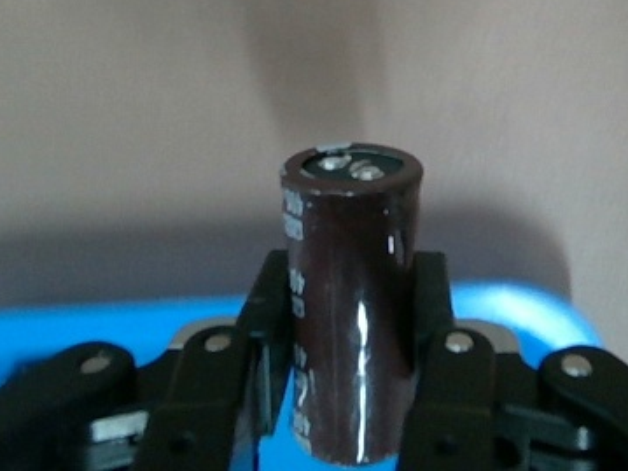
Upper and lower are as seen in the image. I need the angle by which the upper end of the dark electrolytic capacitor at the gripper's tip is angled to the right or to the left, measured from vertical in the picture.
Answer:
0°.
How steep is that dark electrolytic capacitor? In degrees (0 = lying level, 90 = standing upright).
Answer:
5°.
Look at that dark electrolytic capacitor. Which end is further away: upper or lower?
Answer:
The lower end.
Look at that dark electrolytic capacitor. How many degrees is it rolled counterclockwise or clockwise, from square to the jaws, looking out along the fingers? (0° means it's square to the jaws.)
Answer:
2° clockwise.
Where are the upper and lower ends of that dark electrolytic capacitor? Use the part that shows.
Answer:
[350, 143] and [349, 464]
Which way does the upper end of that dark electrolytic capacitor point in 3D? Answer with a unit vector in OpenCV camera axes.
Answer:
x=-0.02, y=-0.92, z=-0.38
